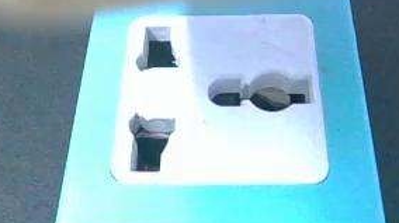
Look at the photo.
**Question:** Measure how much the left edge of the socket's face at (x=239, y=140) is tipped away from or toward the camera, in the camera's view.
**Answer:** 3 deg away

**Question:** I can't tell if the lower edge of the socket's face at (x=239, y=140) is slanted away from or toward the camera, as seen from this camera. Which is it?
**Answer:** Toward

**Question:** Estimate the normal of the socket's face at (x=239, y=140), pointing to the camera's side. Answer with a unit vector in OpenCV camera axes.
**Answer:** (-0.11, -0.50, -0.86)

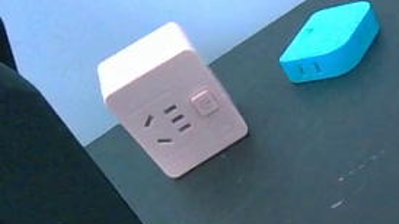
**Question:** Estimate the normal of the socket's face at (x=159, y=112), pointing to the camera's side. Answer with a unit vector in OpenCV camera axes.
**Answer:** (0.15, 0.32, -0.93)

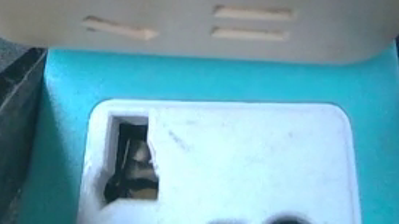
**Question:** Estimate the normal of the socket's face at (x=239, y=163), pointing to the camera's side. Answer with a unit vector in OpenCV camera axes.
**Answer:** (-0.04, -0.12, -0.99)

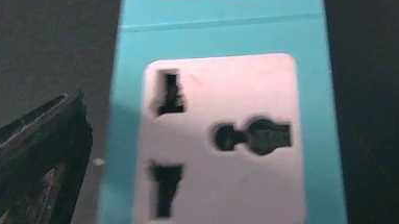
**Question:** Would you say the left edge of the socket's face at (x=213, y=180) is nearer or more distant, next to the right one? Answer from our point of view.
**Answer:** More distant

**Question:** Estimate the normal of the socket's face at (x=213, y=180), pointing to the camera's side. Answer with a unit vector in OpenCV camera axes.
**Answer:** (-0.27, -0.15, -0.95)

